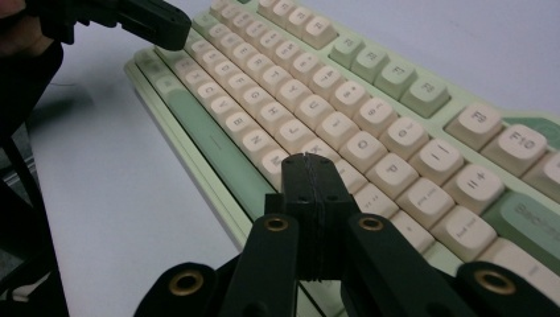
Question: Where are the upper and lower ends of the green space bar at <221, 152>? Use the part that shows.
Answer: <172, 92> and <268, 209>

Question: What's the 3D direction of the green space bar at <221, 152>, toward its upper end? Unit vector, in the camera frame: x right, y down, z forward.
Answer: [-0.60, -0.62, 0.51]

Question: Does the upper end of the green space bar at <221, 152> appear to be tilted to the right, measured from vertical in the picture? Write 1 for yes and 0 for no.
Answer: 0

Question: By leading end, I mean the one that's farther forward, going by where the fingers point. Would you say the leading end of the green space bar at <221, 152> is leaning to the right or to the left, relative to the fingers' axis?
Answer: Left

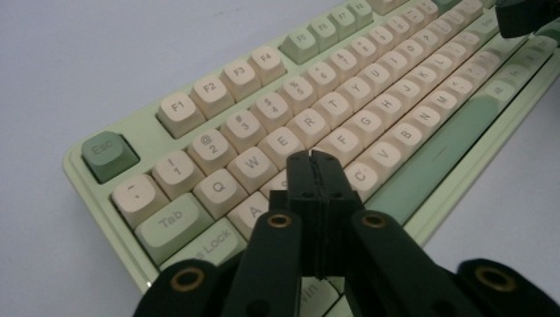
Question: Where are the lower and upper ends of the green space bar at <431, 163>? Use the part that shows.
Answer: <380, 220> and <491, 97>

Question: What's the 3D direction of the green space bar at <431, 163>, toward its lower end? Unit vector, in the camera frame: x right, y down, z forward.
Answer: [-0.73, 0.56, -0.39]

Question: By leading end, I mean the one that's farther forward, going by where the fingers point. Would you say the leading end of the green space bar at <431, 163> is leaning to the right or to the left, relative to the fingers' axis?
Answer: Right

